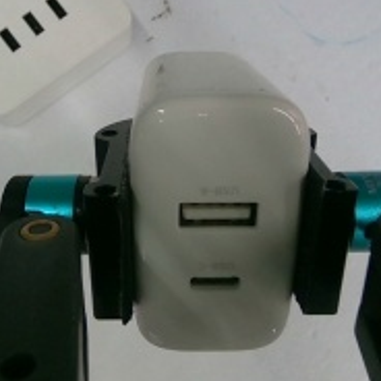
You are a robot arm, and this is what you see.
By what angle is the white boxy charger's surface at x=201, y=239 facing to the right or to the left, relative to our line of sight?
5° right
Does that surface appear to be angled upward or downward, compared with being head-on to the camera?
down
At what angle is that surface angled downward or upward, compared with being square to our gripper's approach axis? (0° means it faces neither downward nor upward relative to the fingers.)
0°
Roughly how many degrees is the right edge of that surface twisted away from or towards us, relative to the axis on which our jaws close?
1° towards
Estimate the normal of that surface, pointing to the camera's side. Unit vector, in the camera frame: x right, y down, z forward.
x=0.06, y=0.38, z=-0.92
